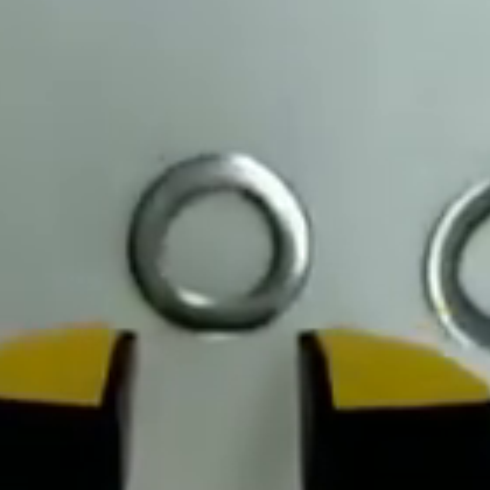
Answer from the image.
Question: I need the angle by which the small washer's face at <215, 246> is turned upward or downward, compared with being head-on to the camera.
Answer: 1° down

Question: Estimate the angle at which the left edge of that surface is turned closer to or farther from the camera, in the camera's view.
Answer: 1° closer

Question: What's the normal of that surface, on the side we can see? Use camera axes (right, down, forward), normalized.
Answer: (0.06, 0.02, -1.00)

